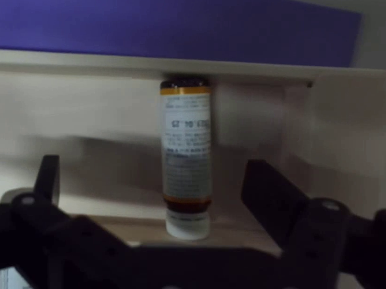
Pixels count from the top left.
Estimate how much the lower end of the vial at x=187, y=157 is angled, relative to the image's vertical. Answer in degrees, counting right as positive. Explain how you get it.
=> Ends: lower x=189, y=239; upper x=185, y=77
Result: 2
